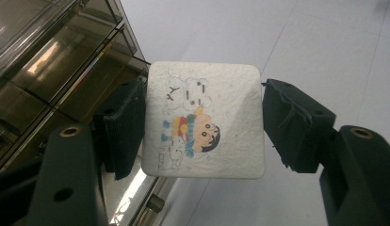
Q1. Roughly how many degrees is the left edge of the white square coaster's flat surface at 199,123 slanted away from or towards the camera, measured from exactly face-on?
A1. 5 deg towards

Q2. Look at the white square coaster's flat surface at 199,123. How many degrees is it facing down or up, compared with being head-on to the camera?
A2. 8 deg up

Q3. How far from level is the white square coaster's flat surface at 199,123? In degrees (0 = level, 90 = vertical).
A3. 15 deg

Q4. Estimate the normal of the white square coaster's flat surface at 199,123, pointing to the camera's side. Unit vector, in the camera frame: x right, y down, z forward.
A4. (0.06, -0.19, -0.98)

